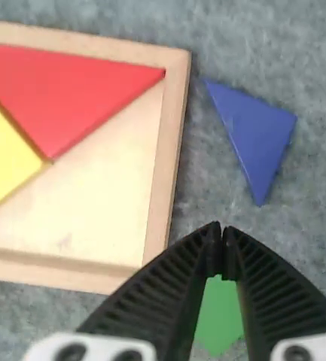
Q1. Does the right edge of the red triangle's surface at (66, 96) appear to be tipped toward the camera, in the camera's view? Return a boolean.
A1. true

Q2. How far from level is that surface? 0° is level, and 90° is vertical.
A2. 3 degrees

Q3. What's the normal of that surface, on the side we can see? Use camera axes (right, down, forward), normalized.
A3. [-0.24, 0.11, -0.97]

